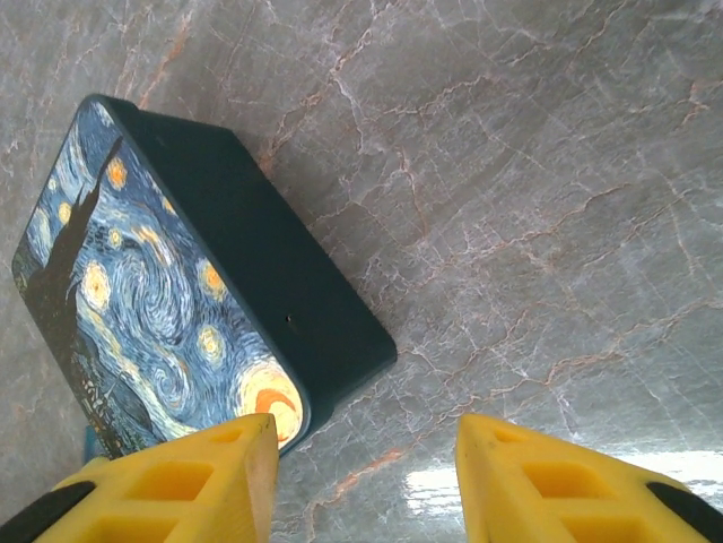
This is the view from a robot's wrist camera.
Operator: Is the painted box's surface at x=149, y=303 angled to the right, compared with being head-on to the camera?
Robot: no
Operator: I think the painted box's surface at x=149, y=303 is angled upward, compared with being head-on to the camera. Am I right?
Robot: no
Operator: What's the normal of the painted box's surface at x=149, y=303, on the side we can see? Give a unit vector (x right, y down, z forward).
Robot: [-0.49, 0.12, -0.87]
